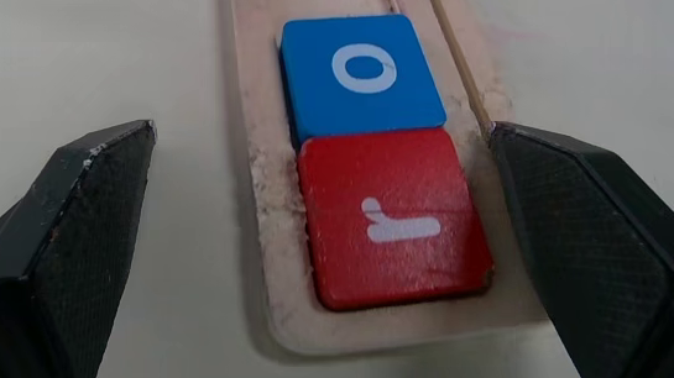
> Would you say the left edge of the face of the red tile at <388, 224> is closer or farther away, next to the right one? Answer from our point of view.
closer
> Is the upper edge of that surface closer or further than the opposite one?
further
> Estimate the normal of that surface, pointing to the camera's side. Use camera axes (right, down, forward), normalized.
(0.21, -0.37, -0.90)
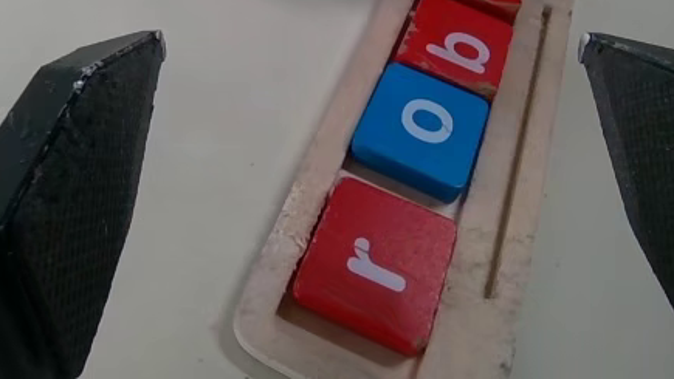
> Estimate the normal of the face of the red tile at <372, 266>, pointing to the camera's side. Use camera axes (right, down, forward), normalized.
(0.11, -0.45, -0.89)
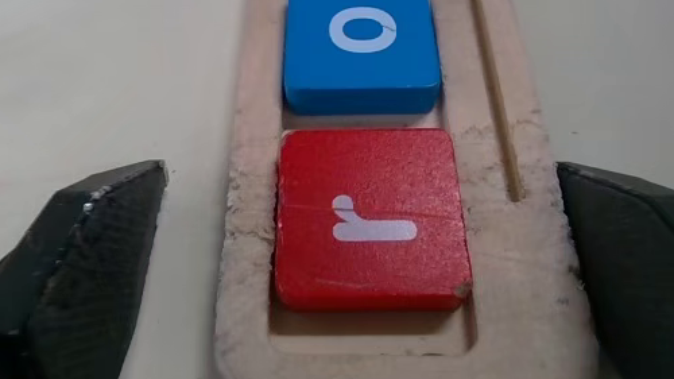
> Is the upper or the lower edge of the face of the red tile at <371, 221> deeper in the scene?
upper
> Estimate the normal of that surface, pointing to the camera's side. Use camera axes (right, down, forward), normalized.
(0.00, -0.47, -0.88)
